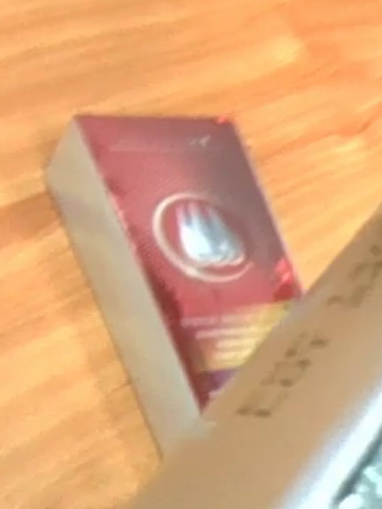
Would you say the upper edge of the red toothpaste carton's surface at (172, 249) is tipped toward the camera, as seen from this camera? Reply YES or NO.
NO
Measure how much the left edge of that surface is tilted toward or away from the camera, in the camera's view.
Toward the camera by 22 deg
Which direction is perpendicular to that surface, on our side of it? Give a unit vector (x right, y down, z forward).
x=0.34, y=-0.46, z=-0.82
